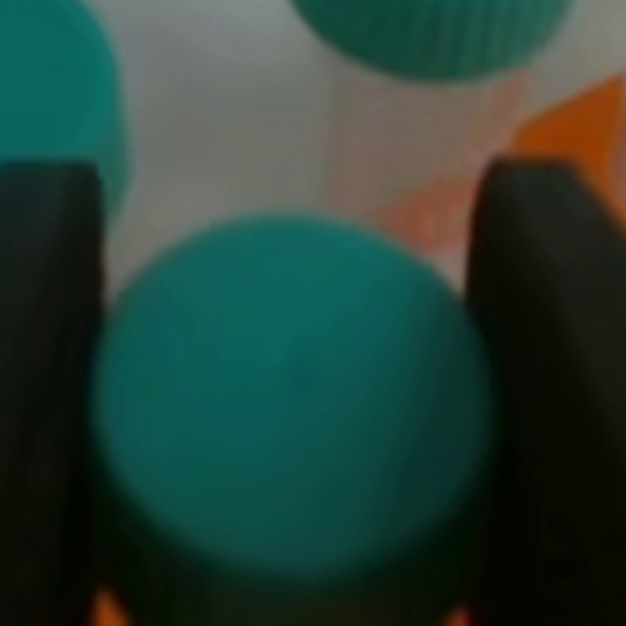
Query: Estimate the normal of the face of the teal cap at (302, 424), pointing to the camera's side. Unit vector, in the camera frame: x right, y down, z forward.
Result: (0.07, -0.65, -0.75)
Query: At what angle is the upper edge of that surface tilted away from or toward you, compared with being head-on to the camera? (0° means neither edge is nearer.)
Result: away from me by 38°
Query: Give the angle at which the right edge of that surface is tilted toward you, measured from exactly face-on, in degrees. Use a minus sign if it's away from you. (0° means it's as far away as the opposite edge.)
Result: -5
